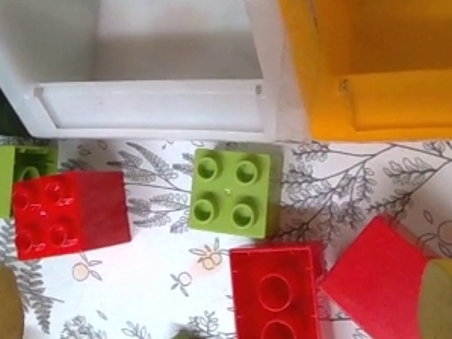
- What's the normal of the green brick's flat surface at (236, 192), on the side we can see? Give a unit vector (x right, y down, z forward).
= x=-0.34, y=0.00, z=-0.94
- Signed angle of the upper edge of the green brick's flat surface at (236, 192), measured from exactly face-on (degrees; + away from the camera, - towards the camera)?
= -2
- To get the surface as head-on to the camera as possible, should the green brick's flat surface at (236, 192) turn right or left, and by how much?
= turn it right by 19 degrees
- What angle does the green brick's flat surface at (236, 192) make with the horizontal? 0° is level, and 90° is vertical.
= 1 degree
